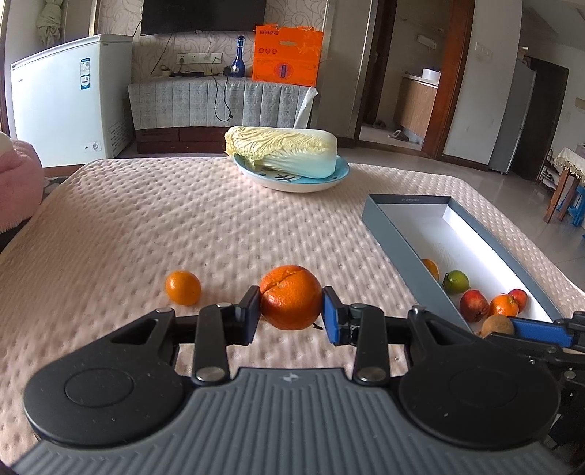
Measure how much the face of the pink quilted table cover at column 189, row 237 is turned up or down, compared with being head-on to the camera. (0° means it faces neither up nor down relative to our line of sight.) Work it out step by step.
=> Normal (right, down, forward): x=0.13, y=-0.79, z=-0.60
Result: 53 degrees up
